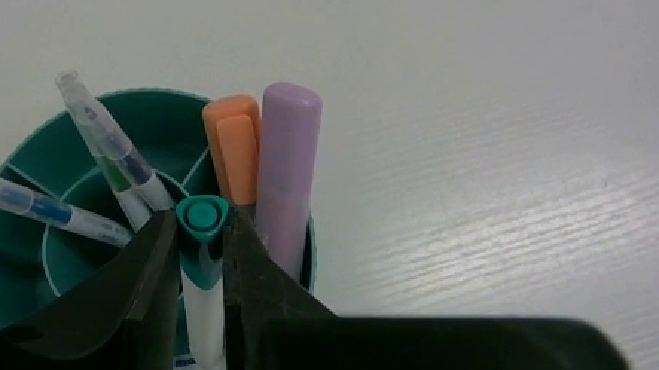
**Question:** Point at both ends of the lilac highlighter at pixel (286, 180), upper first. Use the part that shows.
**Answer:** (293, 83) and (277, 278)

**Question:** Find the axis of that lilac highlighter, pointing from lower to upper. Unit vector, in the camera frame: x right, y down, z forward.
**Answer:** x=0.11, y=-0.89, z=-0.44

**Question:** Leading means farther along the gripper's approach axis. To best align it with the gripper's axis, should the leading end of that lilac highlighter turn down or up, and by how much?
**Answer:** turn it 64 deg down

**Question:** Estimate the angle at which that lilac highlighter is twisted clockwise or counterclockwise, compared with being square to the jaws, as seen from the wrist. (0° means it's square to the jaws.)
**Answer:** 2 deg clockwise

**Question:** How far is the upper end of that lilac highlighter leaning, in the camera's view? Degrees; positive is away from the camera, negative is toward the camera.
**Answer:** -27

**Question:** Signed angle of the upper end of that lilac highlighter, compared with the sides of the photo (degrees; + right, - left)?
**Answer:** 5

